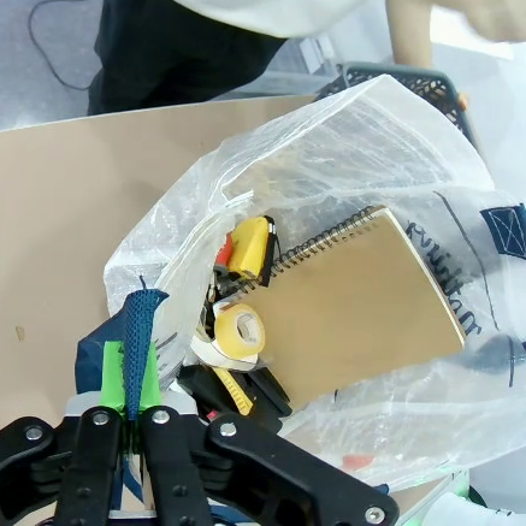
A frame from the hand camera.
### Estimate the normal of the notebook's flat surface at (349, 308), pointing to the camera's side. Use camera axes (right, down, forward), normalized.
(-0.43, 0.55, -0.72)

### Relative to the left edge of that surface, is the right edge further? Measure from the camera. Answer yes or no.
no

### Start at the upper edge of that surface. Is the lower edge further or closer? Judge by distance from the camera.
further

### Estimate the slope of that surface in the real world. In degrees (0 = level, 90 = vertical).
72°

